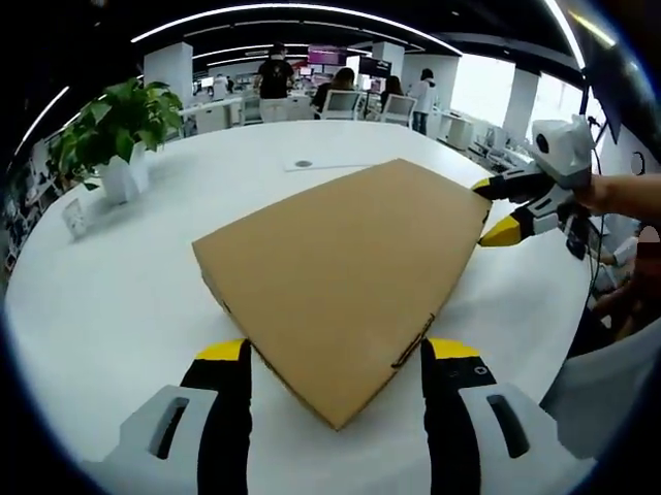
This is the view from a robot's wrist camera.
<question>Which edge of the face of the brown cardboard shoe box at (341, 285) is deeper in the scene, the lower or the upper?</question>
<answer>the upper edge</answer>
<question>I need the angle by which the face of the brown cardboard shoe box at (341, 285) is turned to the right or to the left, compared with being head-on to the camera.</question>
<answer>5 deg to the right</answer>
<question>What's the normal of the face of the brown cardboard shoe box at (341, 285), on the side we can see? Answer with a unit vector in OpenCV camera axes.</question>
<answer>(0.04, -0.72, -0.69)</answer>
